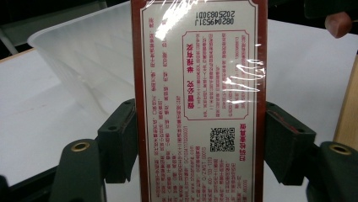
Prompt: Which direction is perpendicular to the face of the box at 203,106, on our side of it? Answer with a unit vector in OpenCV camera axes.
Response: [-0.02, 0.08, -1.00]

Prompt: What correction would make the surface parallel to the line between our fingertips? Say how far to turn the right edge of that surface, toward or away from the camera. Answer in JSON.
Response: {"turn": "away", "degrees": 1}

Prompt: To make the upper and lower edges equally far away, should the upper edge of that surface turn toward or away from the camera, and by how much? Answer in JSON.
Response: {"turn": "away", "degrees": 7}

